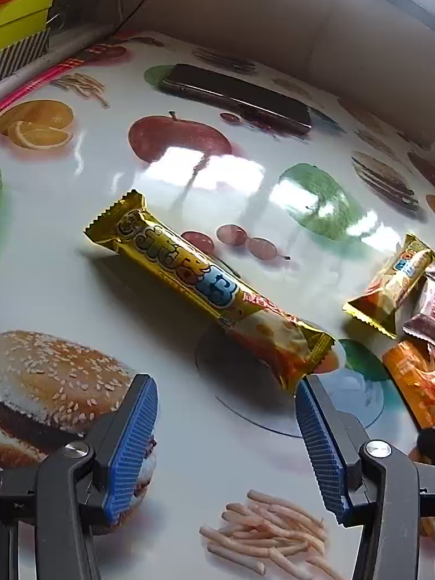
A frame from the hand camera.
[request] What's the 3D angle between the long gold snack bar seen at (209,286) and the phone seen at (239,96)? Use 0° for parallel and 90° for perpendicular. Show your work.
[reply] Ends: right (315,368); left (104,204)
Axis, left to right (right, down, forward): (0.78, 0.61, -0.11)
Other ends: right (312,125); left (163,73)
Other axis, left to right: (0.94, 0.32, 0.11)
Result: 23 deg.
